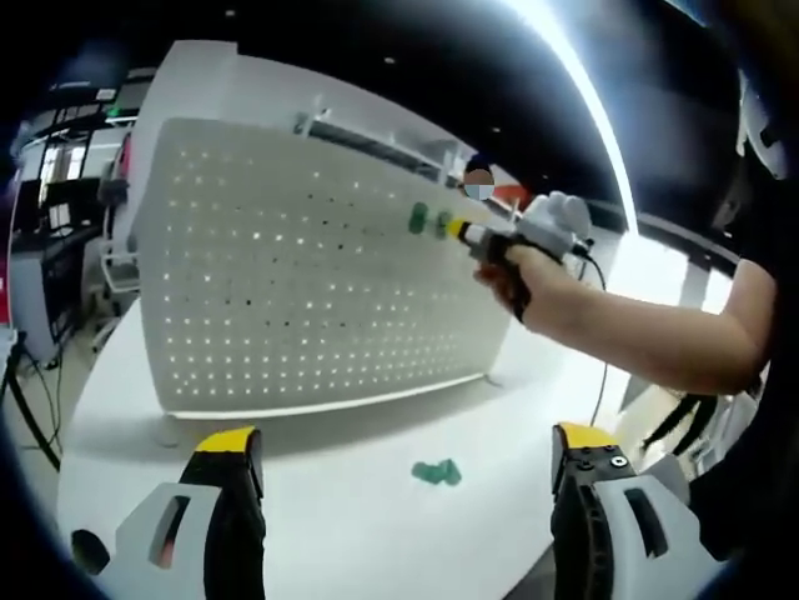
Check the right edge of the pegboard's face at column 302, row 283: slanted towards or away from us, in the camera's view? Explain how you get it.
Normal (right, down, forward): (0.55, 0.37, -0.75)
Result: Away from us.
